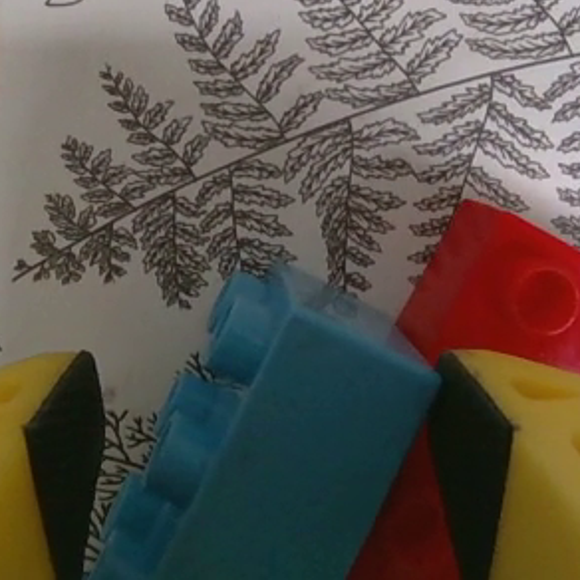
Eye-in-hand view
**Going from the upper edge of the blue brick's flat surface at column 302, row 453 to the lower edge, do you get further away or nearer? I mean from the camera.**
further away

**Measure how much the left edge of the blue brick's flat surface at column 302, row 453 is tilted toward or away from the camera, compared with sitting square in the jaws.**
2° toward

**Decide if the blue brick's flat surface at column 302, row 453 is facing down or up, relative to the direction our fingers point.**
up

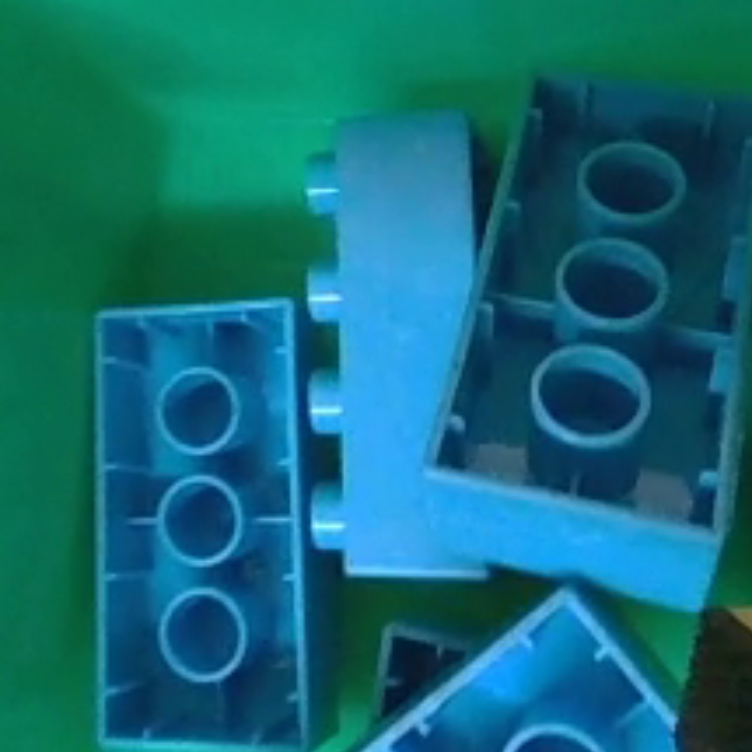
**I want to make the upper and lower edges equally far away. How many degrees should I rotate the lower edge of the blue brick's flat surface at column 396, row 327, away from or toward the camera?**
turn it 7° away from the camera

